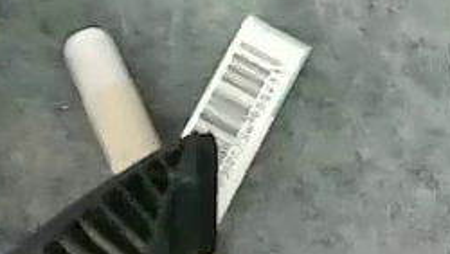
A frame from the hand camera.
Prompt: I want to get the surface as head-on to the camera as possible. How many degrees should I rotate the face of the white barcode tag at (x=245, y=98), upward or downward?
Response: turn it 3 deg downward

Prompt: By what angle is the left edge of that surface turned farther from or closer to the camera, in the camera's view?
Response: 5 deg farther from the camera

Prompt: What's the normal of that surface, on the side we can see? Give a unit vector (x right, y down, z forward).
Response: (-0.12, -0.02, -0.99)

